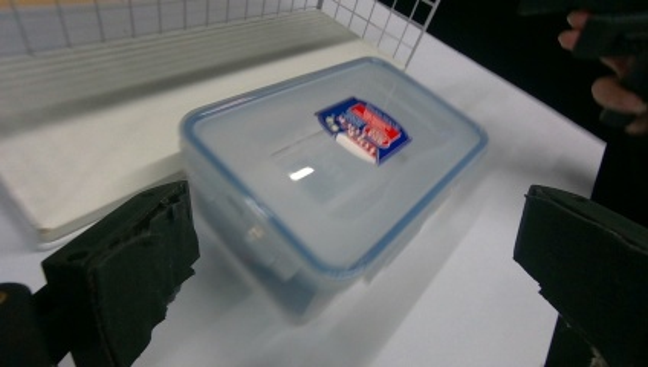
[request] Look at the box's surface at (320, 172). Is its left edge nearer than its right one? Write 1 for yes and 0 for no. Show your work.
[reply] Normal (right, down, forward): (0.27, -0.63, -0.73)
Result: 1
